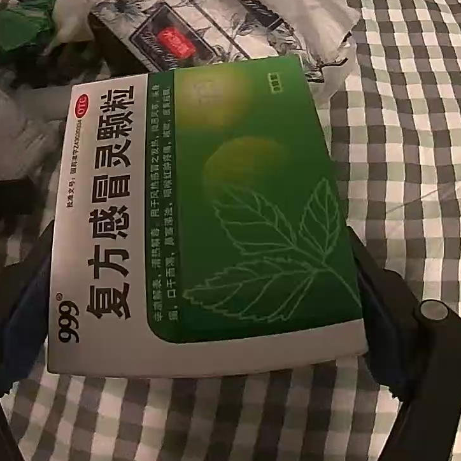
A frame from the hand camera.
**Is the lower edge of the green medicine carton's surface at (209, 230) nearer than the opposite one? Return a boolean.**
true

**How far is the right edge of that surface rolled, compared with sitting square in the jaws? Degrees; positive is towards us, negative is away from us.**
8

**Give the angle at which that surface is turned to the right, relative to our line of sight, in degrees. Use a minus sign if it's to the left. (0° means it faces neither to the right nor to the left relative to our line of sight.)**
-7

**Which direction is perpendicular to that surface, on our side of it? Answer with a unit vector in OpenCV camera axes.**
x=-0.07, y=-0.31, z=-0.95

